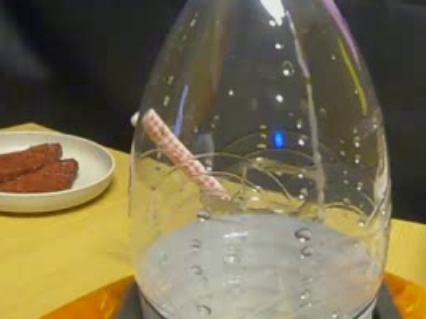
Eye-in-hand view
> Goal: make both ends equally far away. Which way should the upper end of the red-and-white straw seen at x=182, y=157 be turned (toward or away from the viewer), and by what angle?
Turn it 15° toward the viewer.
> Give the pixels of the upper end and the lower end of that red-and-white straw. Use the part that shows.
x=140, y=114 and x=224, y=199
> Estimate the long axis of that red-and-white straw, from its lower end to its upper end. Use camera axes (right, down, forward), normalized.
[-0.64, -0.74, 0.22]
